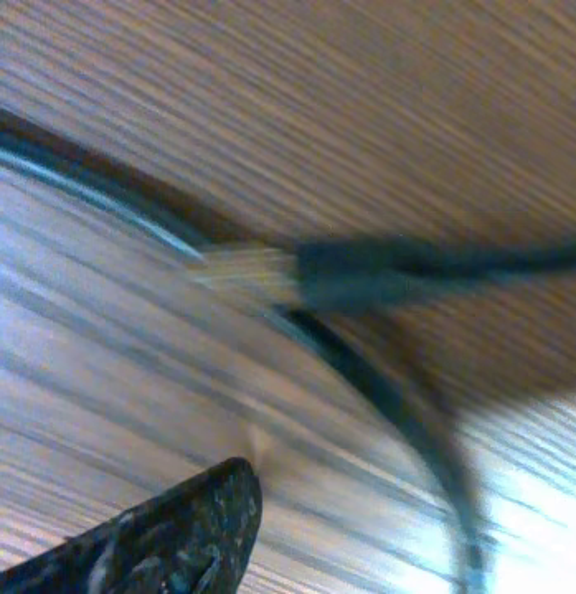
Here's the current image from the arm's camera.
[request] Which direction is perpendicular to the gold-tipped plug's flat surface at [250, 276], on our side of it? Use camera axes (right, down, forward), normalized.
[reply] x=-0.25, y=0.12, z=-0.96
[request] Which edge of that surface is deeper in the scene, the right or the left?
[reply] left
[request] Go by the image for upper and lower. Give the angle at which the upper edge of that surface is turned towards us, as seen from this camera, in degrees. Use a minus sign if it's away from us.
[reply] 5
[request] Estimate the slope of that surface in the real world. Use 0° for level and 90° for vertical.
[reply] 0 degrees
